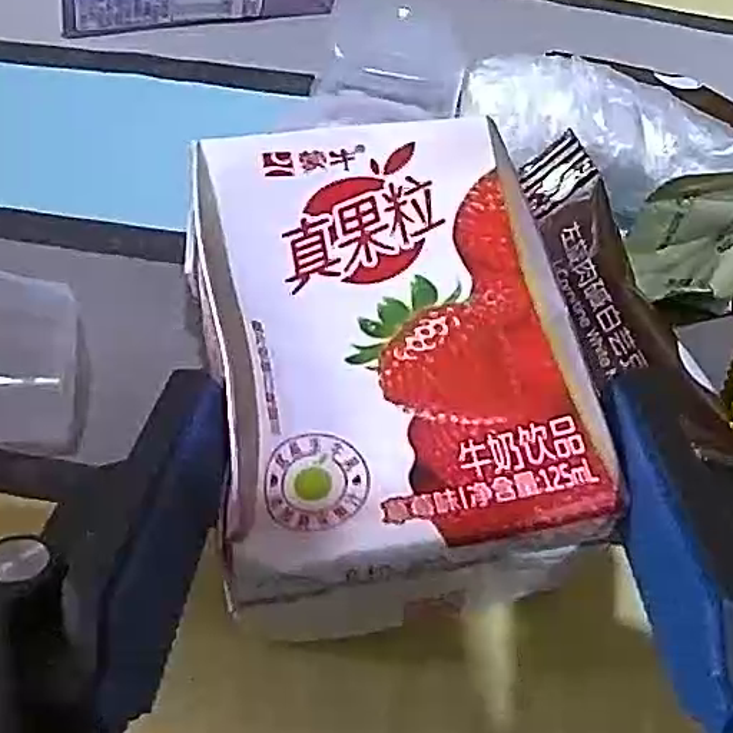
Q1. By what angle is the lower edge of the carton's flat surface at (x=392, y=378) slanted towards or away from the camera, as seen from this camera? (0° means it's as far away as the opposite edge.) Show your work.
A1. Normal (right, down, forward): x=0.03, y=-0.41, z=-0.91
Result: towards the camera by 24 degrees

